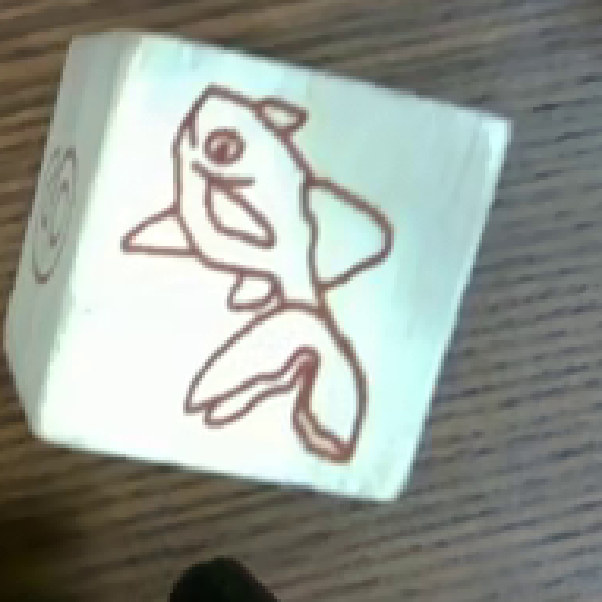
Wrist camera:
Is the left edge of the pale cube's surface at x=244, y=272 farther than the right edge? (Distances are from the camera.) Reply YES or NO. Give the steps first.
Normal (right, down, forward): (0.36, 0.22, -0.91)
Result: NO

